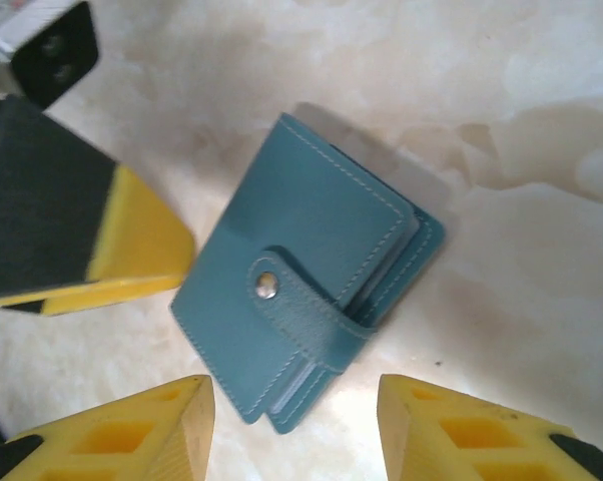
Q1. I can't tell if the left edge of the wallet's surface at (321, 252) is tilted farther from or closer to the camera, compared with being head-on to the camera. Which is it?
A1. farther

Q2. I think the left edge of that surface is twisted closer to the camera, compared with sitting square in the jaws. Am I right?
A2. no

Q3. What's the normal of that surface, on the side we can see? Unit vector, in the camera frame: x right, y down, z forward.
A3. [-0.58, -0.07, -0.81]

